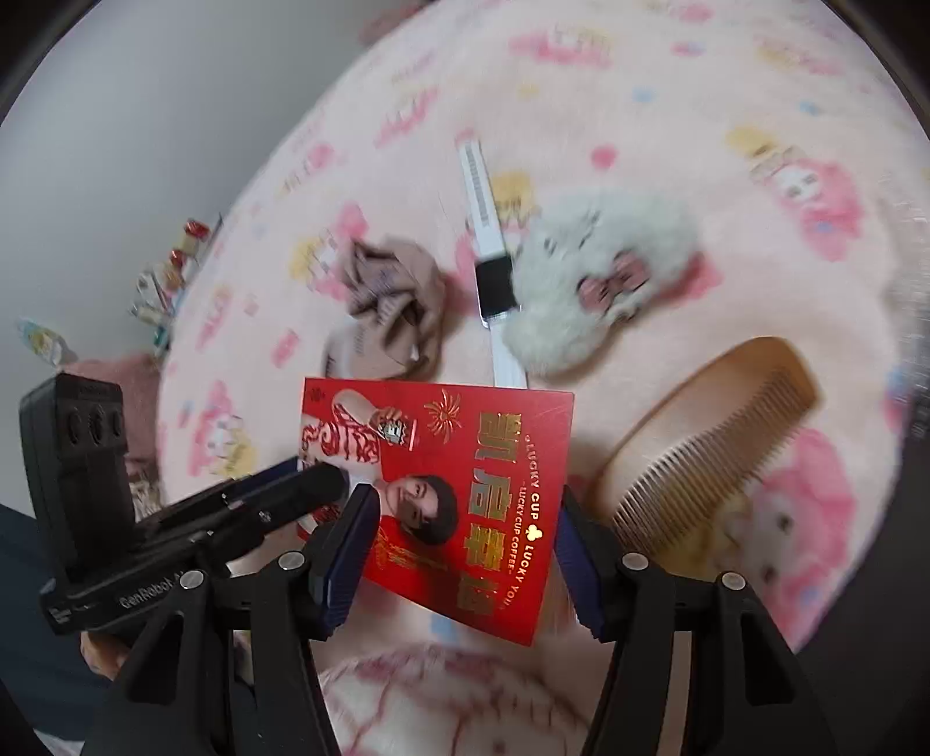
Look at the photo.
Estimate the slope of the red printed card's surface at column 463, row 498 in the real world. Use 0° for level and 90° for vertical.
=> 6°
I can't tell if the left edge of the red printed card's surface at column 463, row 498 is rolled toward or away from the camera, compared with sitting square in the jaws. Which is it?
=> away from the camera
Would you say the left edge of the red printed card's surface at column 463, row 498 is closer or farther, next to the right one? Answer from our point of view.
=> farther
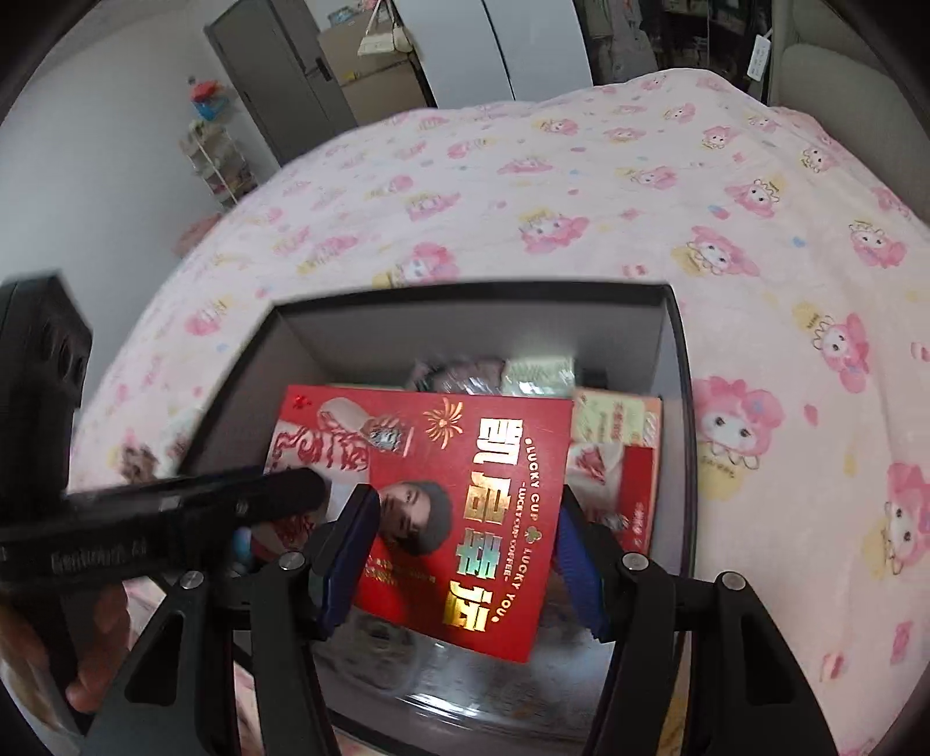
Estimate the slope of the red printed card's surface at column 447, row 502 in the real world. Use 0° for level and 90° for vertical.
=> 14°
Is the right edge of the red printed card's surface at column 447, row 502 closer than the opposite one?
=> yes
